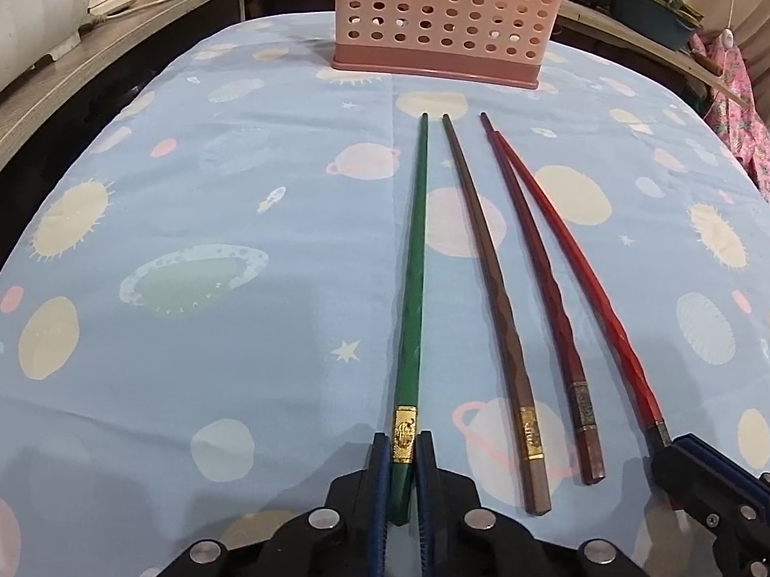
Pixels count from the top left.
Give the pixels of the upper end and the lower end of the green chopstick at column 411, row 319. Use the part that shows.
column 424, row 114 and column 397, row 525
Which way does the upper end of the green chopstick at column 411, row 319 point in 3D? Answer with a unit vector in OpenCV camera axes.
x=0.09, y=-0.80, z=0.59
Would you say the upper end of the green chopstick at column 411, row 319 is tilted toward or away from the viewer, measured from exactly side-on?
Away from the viewer.
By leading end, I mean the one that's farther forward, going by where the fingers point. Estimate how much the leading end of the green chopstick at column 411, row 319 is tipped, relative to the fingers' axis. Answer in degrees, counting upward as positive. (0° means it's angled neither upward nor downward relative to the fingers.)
46
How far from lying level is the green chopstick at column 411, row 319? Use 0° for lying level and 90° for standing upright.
1°.
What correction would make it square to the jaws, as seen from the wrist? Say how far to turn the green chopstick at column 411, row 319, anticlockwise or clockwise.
Turn it anticlockwise by 6°.
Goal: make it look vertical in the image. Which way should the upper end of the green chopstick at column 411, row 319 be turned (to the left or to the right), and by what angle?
Turn it to the left by 4°.
